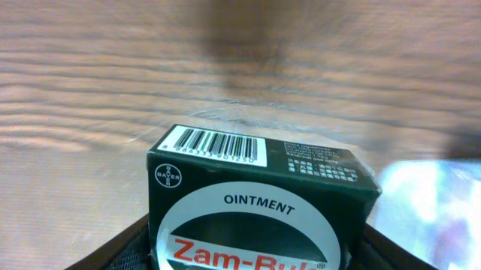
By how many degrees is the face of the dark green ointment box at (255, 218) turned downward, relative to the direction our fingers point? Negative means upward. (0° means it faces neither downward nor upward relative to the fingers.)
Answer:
-8
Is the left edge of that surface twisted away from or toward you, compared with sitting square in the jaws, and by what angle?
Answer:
3 deg away from me
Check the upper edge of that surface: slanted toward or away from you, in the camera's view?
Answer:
toward me
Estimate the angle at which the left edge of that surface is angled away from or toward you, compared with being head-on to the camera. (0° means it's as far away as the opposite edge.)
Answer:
1 deg away from me
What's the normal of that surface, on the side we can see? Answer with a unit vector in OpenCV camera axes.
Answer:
(-0.07, 0.31, -0.95)
